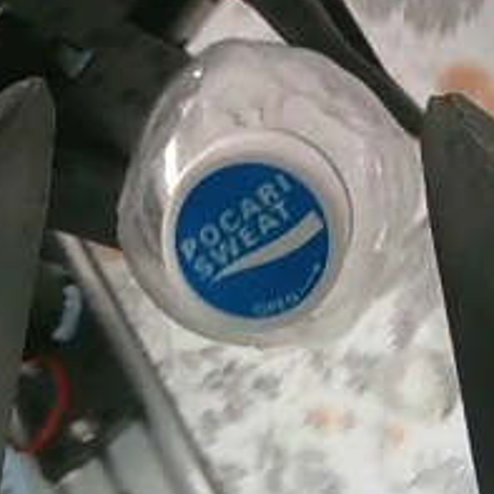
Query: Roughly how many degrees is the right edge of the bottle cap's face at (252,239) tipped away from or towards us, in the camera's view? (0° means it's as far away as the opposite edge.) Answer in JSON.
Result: {"direction": "towards", "degrees": 1}
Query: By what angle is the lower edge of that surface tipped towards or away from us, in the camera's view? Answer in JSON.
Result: {"direction": "away", "degrees": 11}
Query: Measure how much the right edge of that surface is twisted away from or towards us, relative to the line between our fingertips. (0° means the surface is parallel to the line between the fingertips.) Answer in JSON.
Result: {"direction": "towards", "degrees": 1}
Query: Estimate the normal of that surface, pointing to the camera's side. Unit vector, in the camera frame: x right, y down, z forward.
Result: [-0.02, 0.20, -0.98]
